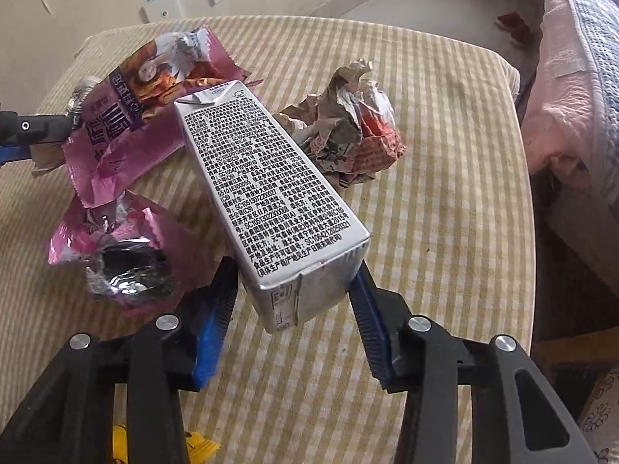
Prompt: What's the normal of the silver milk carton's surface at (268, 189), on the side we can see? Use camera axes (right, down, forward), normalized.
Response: x=0.04, y=-0.51, z=-0.86

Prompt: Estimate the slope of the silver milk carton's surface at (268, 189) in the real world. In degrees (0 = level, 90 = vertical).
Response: 12°.

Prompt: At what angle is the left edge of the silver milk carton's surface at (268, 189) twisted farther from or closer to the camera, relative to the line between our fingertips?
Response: Farther from the camera by 1°.

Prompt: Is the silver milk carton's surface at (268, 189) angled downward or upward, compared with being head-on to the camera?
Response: Upward.

